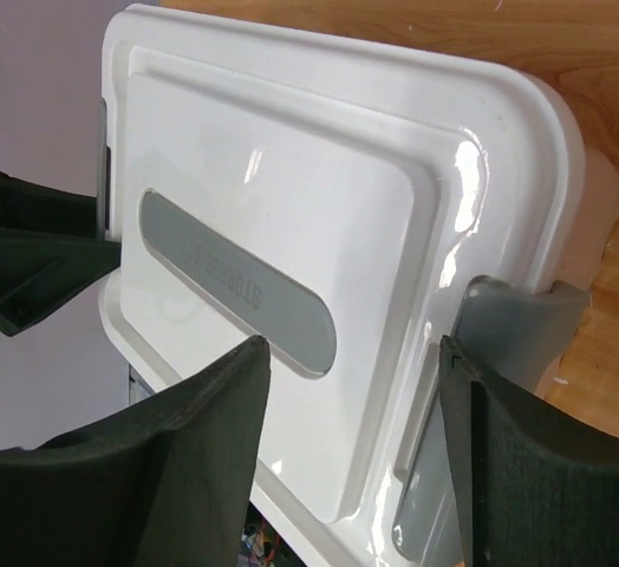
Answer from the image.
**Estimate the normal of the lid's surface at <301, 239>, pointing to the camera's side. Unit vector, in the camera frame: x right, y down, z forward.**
[-0.75, 0.12, -0.65]

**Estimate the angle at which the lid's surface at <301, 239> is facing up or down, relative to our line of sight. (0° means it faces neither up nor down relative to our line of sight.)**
6 degrees down

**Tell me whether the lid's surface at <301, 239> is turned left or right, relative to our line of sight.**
left

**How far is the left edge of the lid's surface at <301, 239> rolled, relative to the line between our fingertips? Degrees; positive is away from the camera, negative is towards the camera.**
42

